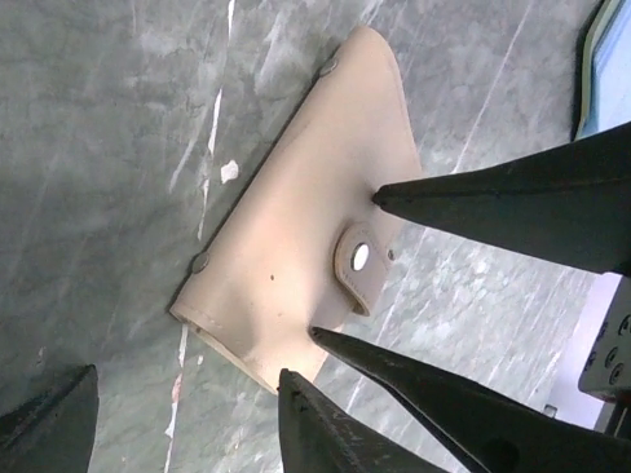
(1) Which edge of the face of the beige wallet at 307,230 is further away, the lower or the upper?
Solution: lower
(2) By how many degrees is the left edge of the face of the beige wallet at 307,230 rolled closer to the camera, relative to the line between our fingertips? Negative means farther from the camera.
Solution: 38
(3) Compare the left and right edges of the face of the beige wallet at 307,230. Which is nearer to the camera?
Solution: left
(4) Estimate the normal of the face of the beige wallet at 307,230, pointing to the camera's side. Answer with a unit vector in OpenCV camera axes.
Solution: (0.74, 0.20, -0.64)
